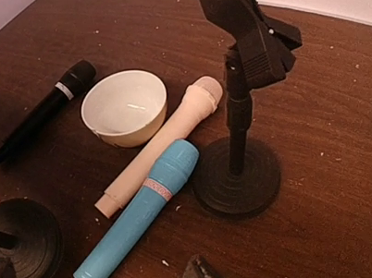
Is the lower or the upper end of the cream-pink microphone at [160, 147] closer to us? lower
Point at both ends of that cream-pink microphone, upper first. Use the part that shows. [216, 80] and [100, 211]
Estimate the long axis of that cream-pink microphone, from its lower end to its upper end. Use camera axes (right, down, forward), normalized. [0.61, -0.71, 0.34]
